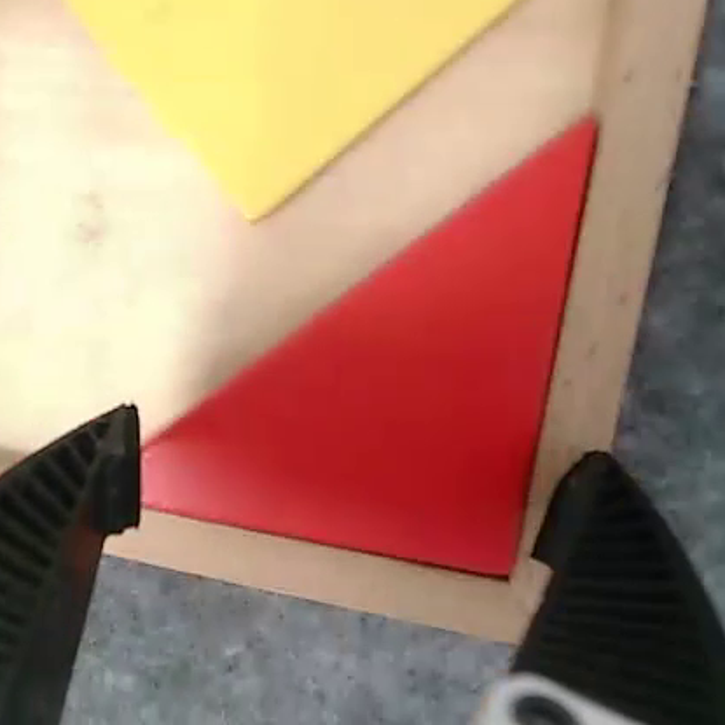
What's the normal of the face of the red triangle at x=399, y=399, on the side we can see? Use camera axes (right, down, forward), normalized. x=-0.01, y=0.19, z=-0.98
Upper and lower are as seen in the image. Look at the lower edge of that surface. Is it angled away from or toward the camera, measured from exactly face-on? Away.
